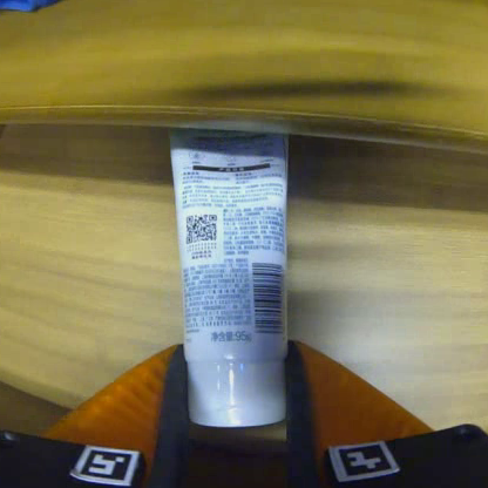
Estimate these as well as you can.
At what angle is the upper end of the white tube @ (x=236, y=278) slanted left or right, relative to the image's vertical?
2° left
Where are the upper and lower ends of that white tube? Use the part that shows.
(x=232, y=128) and (x=240, y=427)
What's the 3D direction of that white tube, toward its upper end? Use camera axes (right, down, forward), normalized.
x=-0.03, y=-0.99, z=0.15
